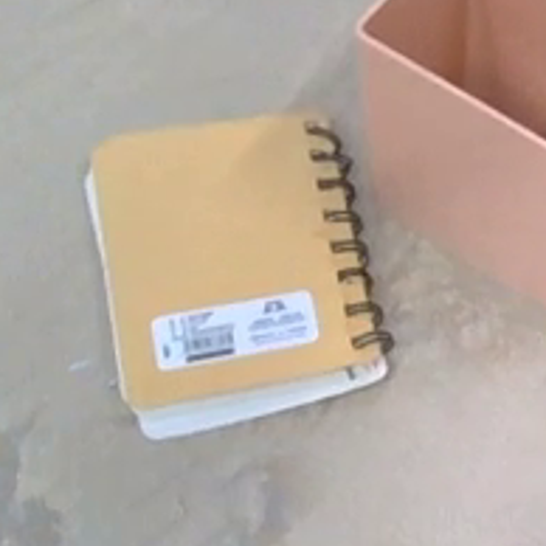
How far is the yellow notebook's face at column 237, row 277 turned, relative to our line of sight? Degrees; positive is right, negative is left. -13
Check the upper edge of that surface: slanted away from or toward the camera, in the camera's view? away from the camera
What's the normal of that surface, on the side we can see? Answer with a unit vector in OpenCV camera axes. (-0.17, -0.51, -0.84)
